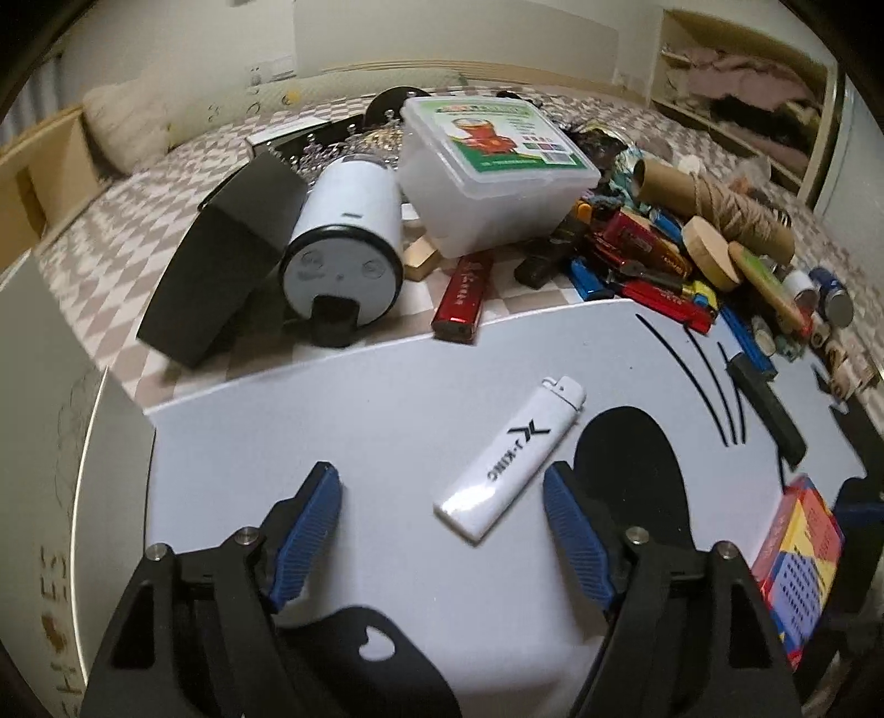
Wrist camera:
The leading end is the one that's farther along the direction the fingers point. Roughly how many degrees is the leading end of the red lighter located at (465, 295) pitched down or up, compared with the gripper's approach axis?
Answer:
37° up
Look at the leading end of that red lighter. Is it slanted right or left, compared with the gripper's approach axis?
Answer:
right
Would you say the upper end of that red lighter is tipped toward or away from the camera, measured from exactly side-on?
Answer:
away
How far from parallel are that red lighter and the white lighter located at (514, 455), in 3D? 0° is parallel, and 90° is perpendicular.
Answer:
28°
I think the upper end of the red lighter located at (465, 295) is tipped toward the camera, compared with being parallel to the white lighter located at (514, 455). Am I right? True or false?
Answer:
false
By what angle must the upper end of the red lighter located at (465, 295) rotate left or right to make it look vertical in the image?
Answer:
turn it 19° left
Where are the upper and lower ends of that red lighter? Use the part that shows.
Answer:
(481, 248) and (448, 342)
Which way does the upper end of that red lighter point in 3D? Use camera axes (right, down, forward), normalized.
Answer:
(0.25, -0.73, 0.64)
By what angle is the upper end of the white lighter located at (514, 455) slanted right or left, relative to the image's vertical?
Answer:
39° right
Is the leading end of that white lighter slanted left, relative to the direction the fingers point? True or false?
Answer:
false
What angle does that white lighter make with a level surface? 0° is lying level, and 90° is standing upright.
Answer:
4°
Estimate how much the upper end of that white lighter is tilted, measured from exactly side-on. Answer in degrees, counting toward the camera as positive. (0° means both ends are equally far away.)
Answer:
-24
